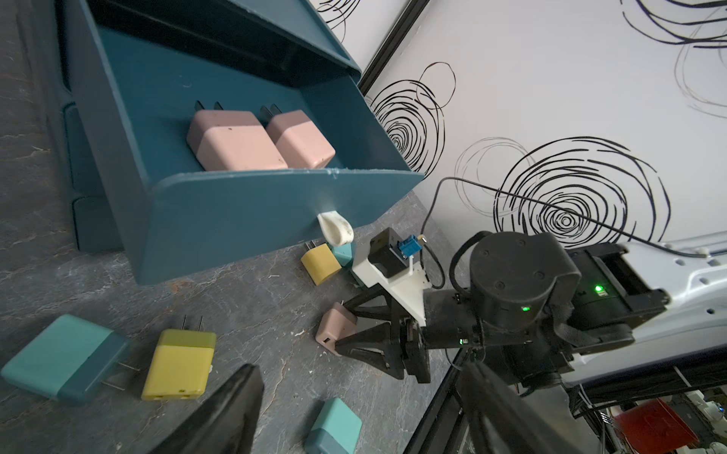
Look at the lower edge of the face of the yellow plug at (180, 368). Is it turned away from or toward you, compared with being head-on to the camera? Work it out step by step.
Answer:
Normal (right, down, forward): [0.60, -0.52, -0.61]
Result: toward me
